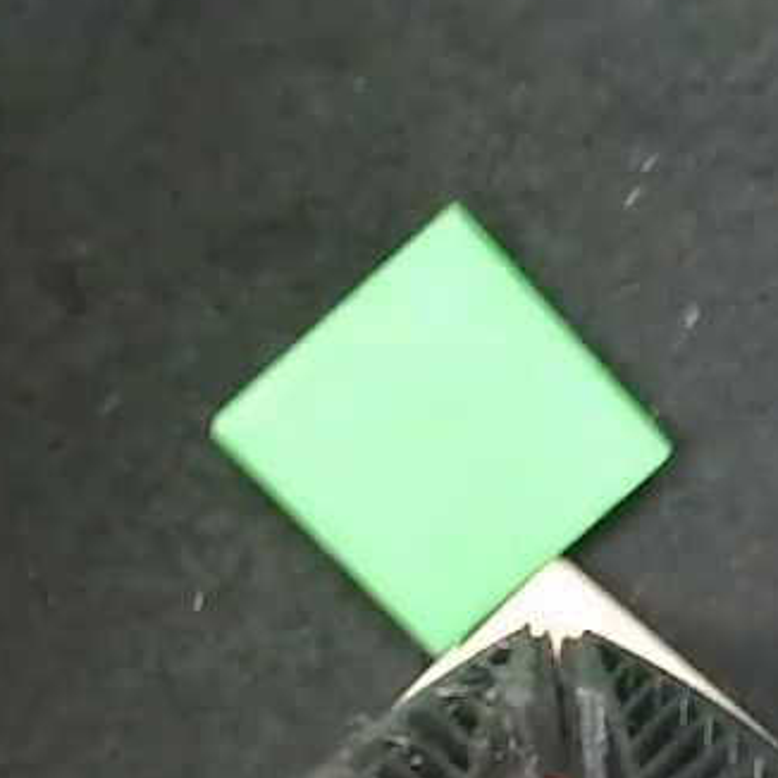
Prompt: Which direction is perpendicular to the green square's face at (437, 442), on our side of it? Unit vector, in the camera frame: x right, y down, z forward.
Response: [-0.10, 0.06, -0.99]

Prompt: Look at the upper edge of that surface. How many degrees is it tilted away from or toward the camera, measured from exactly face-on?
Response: 6° toward

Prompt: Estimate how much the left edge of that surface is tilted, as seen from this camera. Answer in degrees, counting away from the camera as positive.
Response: 3

